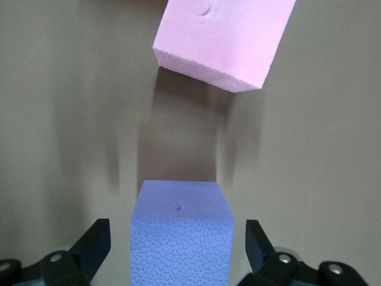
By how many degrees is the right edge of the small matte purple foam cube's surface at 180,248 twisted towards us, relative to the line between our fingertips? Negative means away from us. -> -4
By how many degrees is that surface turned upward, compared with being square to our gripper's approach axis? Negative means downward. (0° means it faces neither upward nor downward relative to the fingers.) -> -6
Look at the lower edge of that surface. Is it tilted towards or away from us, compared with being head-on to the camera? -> Away
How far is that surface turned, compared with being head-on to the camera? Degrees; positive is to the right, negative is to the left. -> 2
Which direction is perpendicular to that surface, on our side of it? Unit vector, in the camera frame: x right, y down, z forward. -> (0.07, 0.17, -0.98)
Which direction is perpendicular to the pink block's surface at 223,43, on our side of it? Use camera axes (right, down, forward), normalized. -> (0.06, 0.18, -0.98)
